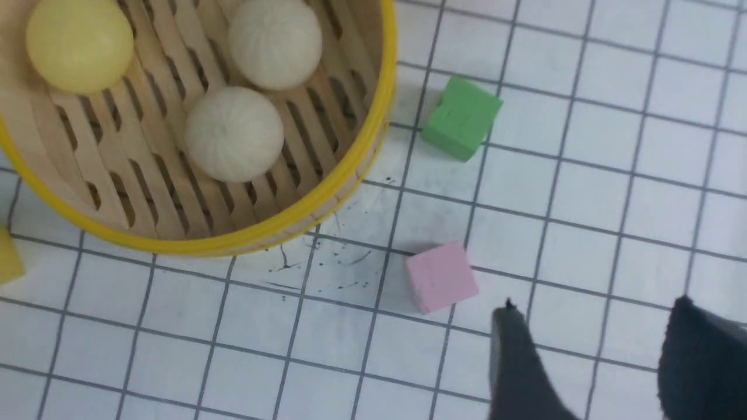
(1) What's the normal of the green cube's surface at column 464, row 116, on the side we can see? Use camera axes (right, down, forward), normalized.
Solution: (0.00, -0.05, -1.00)
